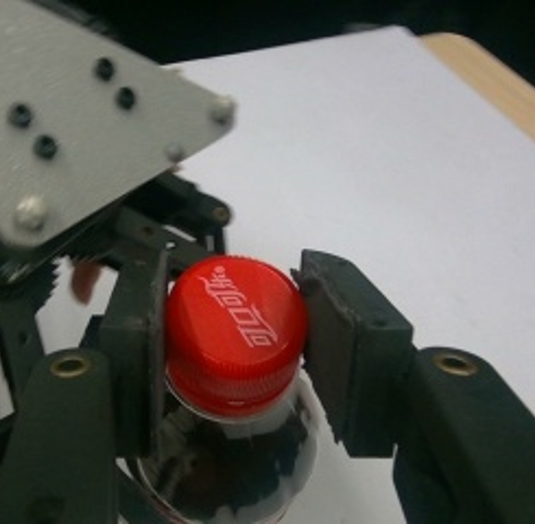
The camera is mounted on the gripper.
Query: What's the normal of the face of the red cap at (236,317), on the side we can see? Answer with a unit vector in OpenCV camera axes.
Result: [0.20, -0.66, -0.72]
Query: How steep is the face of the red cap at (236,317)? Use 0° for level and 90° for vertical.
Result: 6 degrees
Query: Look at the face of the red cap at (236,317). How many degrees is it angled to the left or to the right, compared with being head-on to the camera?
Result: right by 11 degrees
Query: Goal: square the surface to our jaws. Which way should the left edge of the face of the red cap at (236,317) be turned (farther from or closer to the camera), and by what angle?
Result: turn it farther from the camera by 4 degrees
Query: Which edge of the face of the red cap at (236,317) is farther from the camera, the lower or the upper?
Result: upper
